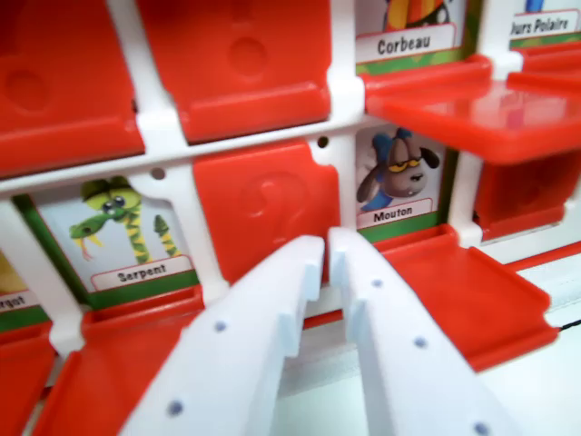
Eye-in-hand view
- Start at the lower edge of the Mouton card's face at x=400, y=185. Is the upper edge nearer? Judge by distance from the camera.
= Yes.
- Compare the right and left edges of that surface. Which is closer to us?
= Left.
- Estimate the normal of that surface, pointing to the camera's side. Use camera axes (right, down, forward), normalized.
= (0.22, 0.51, -0.83)
